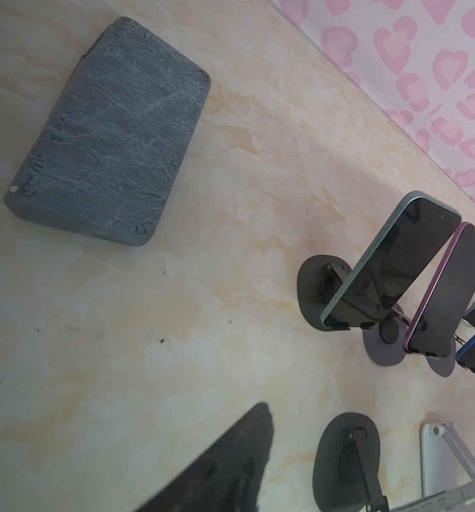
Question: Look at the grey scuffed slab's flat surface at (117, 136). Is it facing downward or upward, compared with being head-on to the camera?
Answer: Up

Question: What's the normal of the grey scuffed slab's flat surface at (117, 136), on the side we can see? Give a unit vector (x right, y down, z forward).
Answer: (0.40, -0.24, -0.88)

